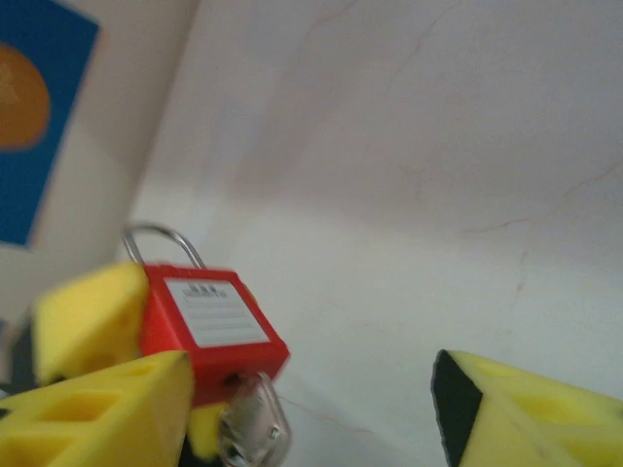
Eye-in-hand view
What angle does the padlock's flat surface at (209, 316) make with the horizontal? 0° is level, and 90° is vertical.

84°

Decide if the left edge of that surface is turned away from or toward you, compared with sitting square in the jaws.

Toward

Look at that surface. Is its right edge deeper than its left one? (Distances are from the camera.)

Yes

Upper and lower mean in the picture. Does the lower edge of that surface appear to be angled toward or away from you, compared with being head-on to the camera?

Toward

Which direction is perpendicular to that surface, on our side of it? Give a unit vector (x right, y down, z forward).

x=0.46, y=-0.81, z=-0.36

